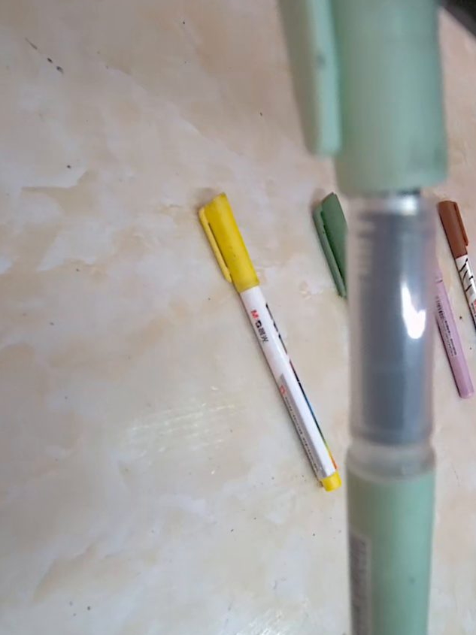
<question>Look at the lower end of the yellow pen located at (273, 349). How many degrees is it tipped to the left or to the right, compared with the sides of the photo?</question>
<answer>23° to the right</answer>
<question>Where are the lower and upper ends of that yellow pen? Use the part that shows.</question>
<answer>(334, 489) and (208, 198)</answer>
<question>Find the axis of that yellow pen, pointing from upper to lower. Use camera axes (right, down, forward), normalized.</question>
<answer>[0.40, 0.91, -0.02]</answer>
